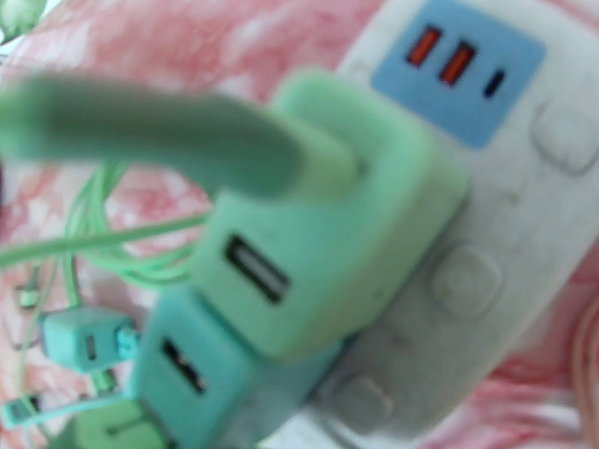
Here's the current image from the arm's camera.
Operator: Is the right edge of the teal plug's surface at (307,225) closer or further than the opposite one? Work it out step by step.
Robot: Normal (right, down, forward): x=-0.48, y=0.00, z=-0.88
Result: closer
